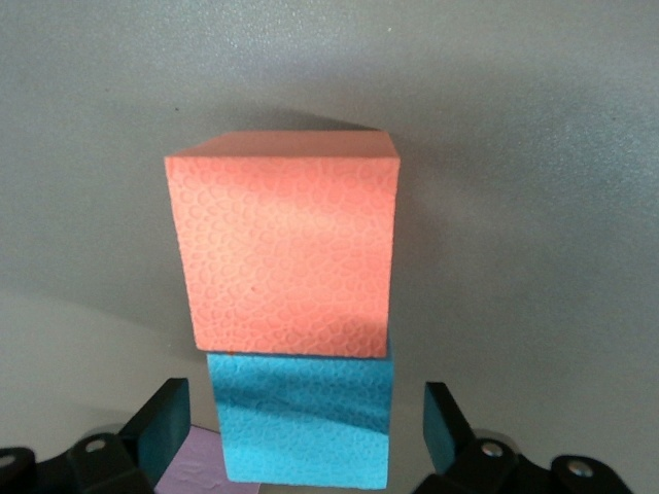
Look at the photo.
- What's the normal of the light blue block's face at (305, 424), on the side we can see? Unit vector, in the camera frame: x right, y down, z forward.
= x=-0.07, y=0.37, z=-0.93
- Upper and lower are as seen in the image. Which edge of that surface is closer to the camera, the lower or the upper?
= Upper.
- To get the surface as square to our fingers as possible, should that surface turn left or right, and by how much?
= Turn it 4° right.
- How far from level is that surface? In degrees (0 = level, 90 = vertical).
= 1°.
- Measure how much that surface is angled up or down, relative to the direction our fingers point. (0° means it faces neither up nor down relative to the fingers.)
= 17° down.
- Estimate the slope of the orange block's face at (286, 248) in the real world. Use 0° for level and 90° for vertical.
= 1°.
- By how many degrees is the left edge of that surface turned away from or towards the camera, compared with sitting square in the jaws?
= 5° away.
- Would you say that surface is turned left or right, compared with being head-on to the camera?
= Left.
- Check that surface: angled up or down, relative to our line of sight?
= Down.
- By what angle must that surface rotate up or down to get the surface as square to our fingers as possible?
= Turn it 19° up.
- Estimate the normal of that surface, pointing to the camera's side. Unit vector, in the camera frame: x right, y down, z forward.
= x=-0.09, y=0.40, z=-0.91
